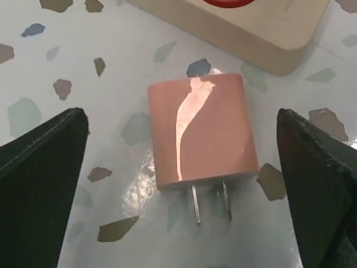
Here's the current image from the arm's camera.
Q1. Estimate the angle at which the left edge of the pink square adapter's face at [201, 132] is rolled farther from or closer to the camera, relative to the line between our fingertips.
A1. 1° farther

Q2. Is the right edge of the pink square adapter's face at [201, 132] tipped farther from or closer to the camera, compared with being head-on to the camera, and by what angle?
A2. 0°

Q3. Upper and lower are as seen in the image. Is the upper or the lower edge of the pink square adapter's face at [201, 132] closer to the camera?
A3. lower

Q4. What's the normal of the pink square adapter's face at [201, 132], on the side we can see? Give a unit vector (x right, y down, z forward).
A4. [-0.06, -0.23, -0.97]

